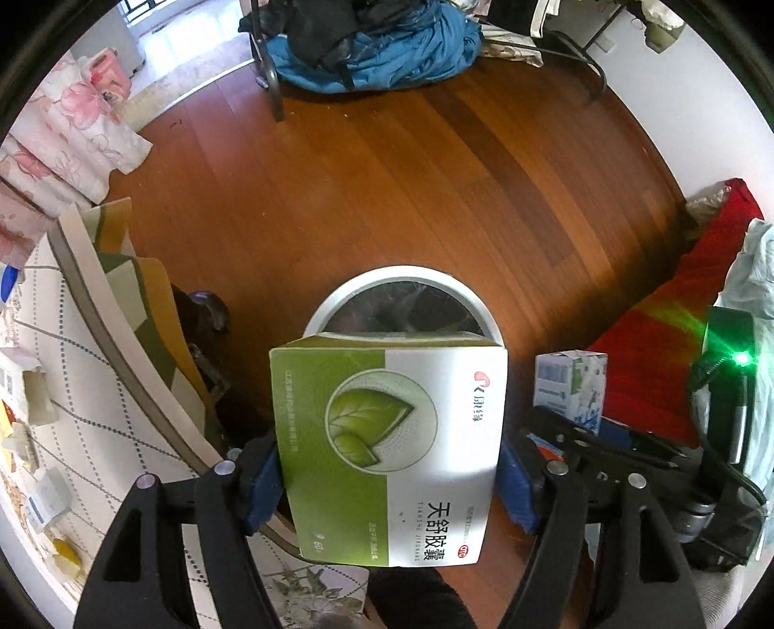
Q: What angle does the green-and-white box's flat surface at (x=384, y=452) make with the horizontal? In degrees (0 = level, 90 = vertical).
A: 10 degrees.
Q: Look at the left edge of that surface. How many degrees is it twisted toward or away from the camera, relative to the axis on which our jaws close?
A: 0 degrees.
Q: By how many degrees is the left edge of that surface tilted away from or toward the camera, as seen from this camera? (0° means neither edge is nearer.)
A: 0 degrees.
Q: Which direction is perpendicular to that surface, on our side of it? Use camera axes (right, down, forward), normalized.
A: (0.00, -0.01, -1.00)
